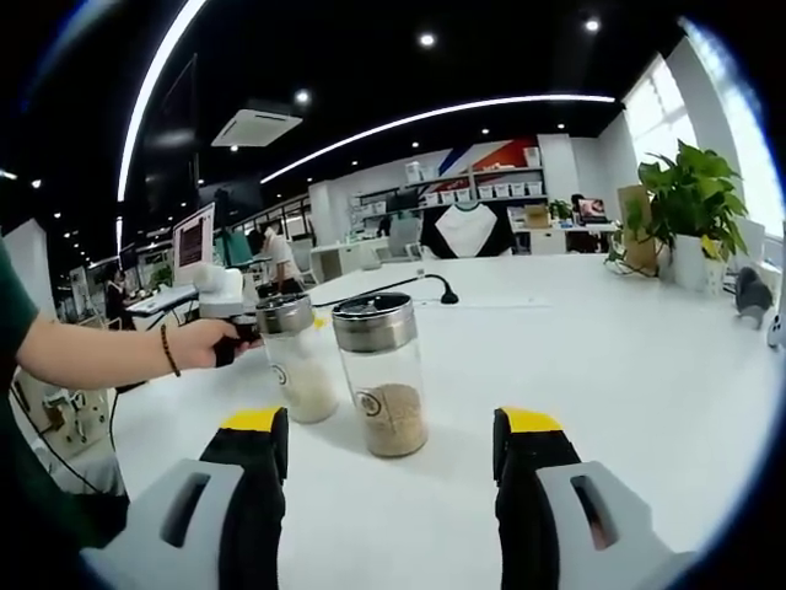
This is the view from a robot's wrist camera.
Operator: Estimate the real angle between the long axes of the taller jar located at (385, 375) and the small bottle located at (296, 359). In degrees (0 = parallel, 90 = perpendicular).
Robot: 2 deg.
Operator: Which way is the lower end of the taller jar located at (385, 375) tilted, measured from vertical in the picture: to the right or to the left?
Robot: Right.
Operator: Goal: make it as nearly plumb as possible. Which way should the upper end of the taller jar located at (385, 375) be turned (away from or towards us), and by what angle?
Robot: Turn it towards us by 1 deg.
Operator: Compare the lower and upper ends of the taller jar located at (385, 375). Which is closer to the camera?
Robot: Upper.
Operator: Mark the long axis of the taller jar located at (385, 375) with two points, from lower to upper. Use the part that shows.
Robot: (398, 455) and (373, 294)
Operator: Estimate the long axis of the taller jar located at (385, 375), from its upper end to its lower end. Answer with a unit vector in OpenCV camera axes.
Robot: [0.12, 0.97, 0.23]
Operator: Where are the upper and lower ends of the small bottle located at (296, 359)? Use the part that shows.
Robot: (278, 295) and (318, 421)
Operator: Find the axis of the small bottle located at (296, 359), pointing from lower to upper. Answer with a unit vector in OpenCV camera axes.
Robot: [-0.15, -0.96, -0.23]
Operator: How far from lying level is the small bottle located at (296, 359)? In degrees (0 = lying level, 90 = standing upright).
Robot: 89 deg.
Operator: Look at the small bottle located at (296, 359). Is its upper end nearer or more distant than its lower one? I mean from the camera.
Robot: Nearer.
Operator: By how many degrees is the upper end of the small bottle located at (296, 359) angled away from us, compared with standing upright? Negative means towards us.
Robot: 1
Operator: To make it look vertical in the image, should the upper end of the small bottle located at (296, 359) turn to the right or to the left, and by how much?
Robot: Turn it right by 17 deg.
